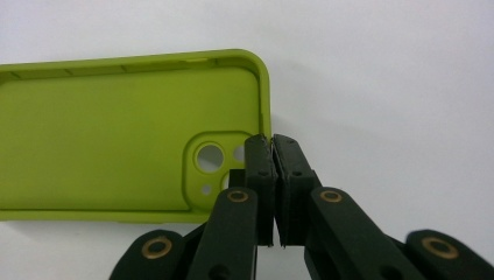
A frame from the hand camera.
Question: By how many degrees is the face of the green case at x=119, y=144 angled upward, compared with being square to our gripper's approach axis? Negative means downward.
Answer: 28

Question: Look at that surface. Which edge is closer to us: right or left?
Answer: The right edge

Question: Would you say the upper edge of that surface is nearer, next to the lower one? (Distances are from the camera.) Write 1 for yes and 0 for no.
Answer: 0

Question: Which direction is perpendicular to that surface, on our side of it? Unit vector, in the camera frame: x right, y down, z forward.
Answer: (-0.09, -0.18, -0.98)

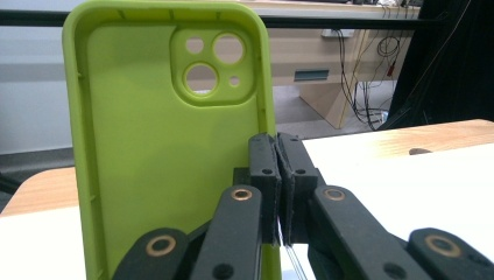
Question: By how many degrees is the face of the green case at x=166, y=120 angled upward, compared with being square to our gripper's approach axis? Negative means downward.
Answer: 18

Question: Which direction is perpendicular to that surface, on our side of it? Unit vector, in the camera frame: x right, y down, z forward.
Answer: (0.17, 0.00, -0.99)

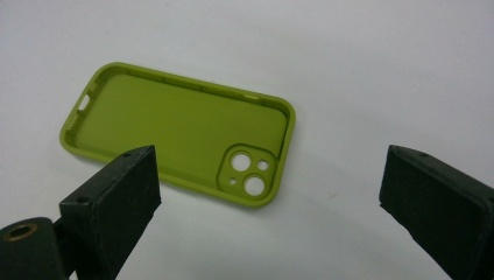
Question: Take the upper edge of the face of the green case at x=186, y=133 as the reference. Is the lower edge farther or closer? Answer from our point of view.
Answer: Closer

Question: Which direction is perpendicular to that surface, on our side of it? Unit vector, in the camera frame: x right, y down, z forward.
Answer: (-0.04, -0.38, -0.92)

